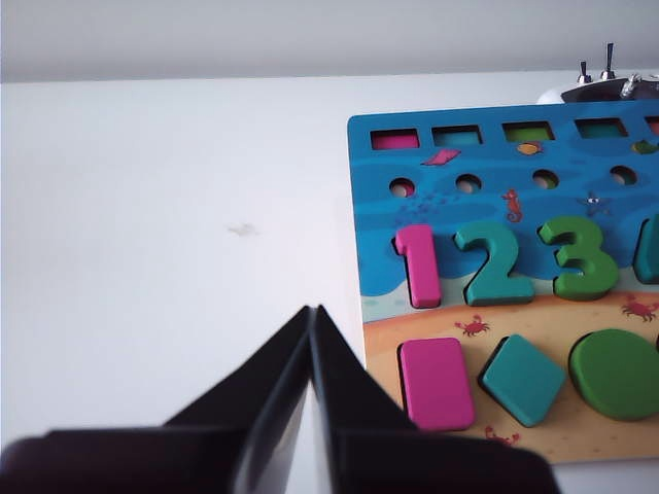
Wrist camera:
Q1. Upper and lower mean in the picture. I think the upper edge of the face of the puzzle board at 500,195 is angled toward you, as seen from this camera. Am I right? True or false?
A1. False

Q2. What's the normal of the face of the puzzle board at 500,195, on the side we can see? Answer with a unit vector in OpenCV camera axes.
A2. (-0.04, -0.54, -0.84)

